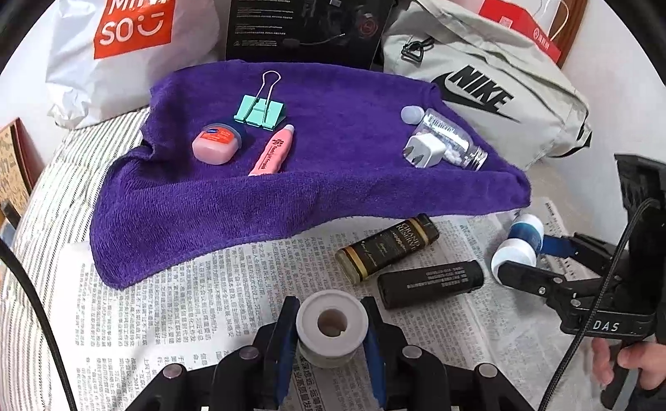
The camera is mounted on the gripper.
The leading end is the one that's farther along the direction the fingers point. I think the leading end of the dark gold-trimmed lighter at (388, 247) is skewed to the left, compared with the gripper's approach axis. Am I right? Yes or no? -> No.
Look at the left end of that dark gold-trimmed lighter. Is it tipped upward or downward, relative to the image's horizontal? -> Downward.
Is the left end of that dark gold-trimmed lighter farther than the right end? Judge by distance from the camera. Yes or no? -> No.
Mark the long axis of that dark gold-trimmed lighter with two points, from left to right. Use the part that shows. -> (342, 271) and (434, 223)
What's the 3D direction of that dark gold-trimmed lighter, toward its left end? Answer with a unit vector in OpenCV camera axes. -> (-0.82, 0.28, -0.50)
